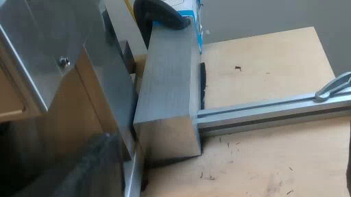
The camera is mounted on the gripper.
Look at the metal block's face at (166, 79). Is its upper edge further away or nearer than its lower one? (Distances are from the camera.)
Further away
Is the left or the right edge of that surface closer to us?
Right
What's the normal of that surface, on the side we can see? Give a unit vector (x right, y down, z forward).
x=-0.23, y=-0.77, z=-0.59
